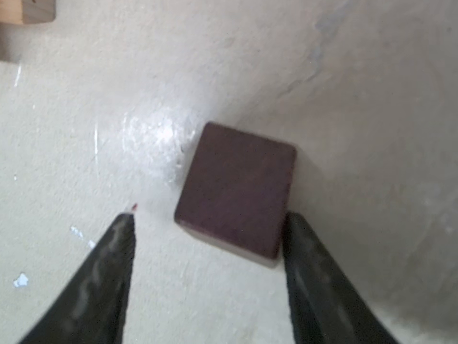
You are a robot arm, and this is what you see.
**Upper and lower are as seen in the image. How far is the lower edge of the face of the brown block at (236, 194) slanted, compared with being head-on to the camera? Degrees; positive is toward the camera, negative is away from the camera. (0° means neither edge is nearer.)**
3

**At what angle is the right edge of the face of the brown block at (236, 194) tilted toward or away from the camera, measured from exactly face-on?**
toward by 6 degrees

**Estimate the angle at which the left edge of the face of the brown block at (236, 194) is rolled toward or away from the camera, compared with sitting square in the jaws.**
away by 11 degrees

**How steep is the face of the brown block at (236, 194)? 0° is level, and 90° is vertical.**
35 degrees

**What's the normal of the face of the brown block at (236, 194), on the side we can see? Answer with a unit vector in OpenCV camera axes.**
x=-0.12, y=-0.11, z=-0.99

